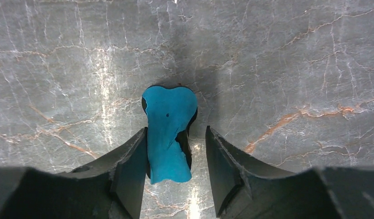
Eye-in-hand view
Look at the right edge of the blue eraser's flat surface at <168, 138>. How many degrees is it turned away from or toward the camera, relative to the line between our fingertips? 3° away
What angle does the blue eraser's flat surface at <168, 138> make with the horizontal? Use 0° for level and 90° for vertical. 19°
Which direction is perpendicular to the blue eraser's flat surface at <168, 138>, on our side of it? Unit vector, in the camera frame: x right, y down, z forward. (0.08, -0.04, -1.00)
